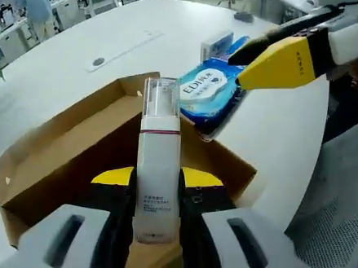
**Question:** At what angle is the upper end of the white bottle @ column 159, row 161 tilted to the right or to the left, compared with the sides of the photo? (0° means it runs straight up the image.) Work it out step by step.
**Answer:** Ends: upper column 164, row 77; lower column 153, row 244
Result: 4° to the right

